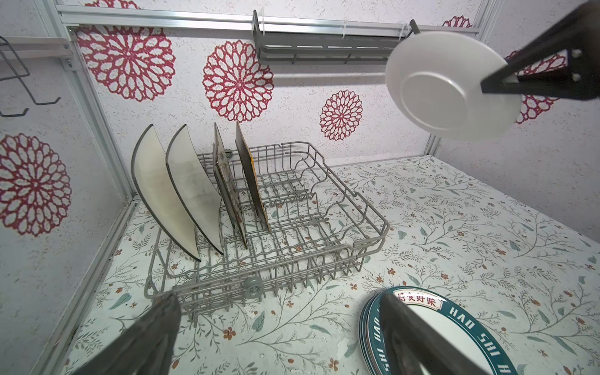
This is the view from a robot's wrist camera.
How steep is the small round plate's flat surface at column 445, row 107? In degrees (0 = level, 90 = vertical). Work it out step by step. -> Normal (right, down, forward): [-0.65, 0.72, -0.24]
Up: [0.06, -0.84, -0.54]
Result: 59°
